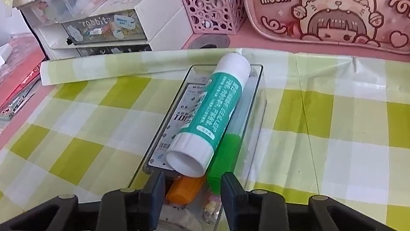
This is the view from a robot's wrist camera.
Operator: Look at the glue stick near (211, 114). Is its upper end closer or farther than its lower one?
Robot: farther
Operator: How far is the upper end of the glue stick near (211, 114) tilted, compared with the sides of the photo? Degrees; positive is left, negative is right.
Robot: -28
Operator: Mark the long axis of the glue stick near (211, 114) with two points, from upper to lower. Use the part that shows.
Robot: (242, 55) and (179, 173)
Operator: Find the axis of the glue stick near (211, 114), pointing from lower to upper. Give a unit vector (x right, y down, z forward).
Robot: (0.39, -0.69, 0.61)
